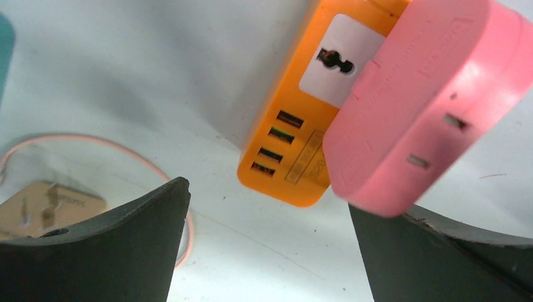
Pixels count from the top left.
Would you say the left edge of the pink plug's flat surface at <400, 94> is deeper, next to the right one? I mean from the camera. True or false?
true
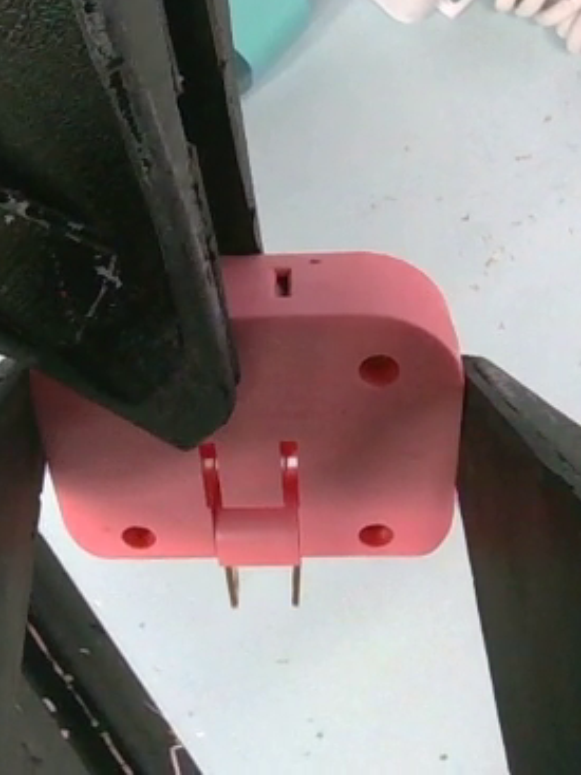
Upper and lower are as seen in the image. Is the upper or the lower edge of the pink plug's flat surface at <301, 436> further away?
lower
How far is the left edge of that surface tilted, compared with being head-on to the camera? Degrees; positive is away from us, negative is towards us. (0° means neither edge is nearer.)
-2
